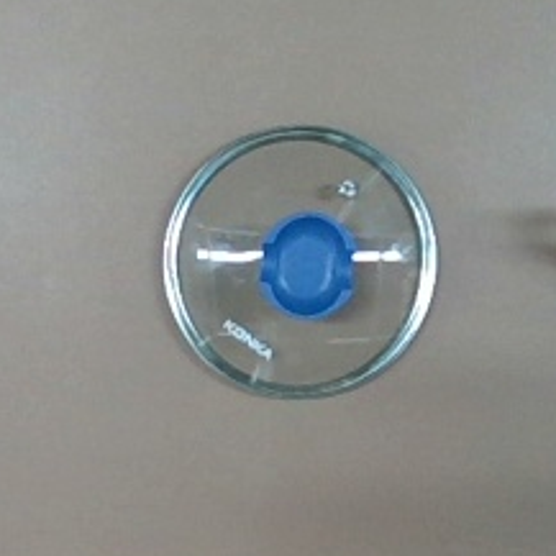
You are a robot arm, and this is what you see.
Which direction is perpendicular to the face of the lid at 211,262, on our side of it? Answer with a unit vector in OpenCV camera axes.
[0.09, 0.02, -1.00]
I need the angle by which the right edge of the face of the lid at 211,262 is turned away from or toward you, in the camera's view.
Away by 1°
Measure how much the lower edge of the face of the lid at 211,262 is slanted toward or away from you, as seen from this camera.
0°
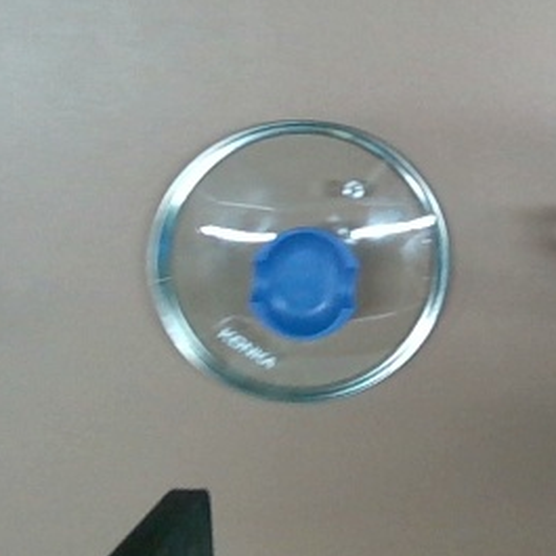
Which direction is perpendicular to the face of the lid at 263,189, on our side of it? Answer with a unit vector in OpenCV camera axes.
[-0.03, 0.22, -0.97]
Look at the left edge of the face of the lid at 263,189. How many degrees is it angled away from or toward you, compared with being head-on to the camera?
Away by 3°
